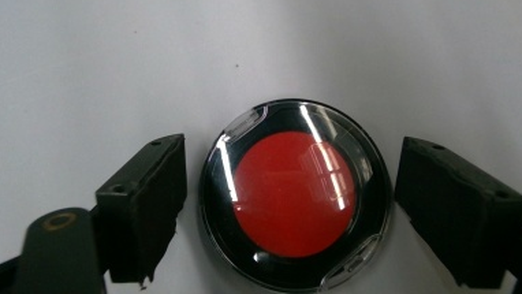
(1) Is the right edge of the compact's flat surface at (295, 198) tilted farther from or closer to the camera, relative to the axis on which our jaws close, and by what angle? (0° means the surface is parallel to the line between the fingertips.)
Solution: 0°.
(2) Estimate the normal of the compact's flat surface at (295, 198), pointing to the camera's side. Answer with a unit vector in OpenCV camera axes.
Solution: (0.01, -0.15, -0.99)
